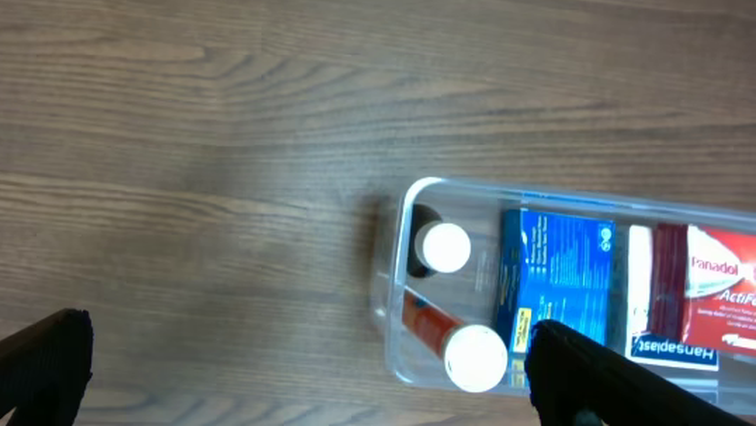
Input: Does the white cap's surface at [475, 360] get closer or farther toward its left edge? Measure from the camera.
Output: Closer.
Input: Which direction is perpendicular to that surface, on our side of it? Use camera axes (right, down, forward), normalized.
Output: (0.17, 0.05, -0.98)
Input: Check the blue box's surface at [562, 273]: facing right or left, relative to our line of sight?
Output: Right.
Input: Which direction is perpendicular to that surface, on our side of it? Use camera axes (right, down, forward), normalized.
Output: (0.24, -0.02, -0.97)
